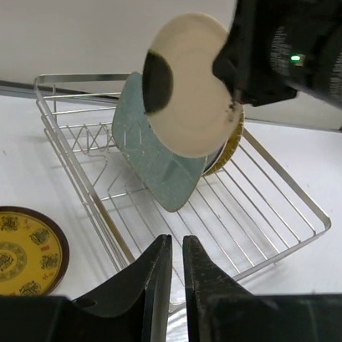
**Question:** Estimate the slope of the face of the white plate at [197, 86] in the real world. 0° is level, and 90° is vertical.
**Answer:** 86 degrees

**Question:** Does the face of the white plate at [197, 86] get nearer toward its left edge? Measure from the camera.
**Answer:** no

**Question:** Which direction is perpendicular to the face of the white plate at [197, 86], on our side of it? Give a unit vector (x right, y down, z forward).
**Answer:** (-0.71, 0.22, -0.67)

